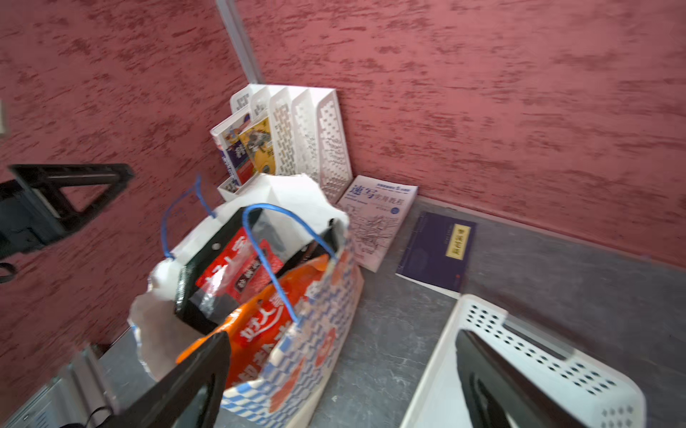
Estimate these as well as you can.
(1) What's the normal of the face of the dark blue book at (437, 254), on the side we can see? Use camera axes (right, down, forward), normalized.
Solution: x=-0.23, y=-0.69, z=-0.69
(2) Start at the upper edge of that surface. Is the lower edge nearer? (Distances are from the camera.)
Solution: Yes.
